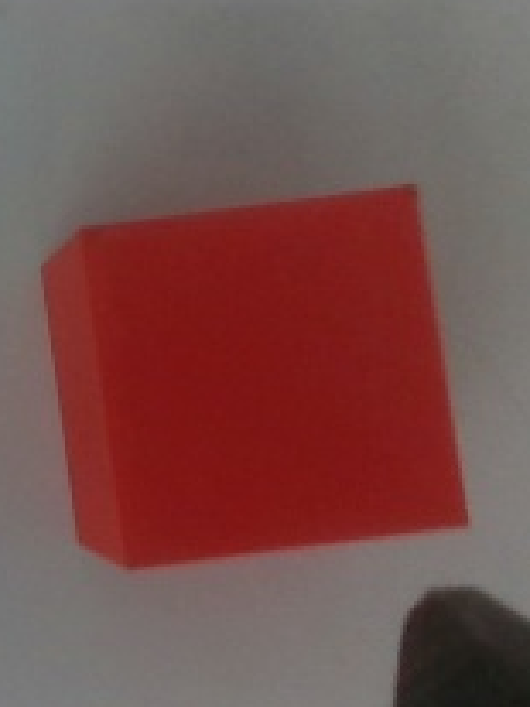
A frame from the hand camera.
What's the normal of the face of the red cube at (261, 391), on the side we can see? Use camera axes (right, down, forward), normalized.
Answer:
x=0.24, y=-0.08, z=-0.97
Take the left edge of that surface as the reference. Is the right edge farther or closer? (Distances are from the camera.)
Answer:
farther
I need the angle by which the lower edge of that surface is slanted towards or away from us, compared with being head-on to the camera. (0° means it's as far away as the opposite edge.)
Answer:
towards by 3 degrees
